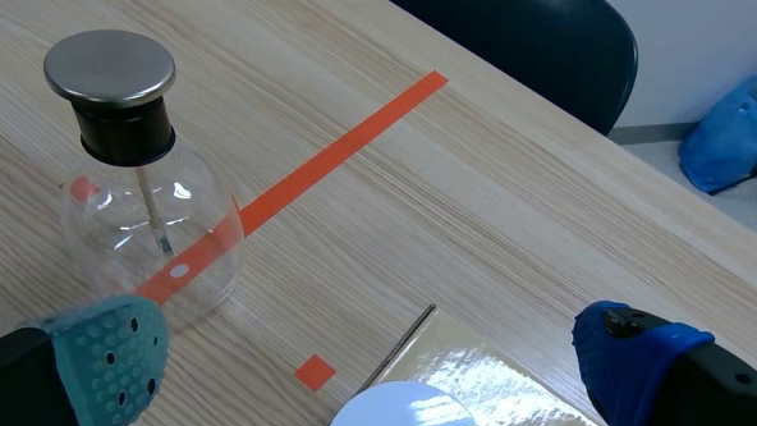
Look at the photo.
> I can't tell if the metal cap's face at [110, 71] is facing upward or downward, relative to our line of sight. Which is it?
Up.
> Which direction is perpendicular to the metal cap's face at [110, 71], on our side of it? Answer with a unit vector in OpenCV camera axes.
[0.13, -0.65, -0.75]
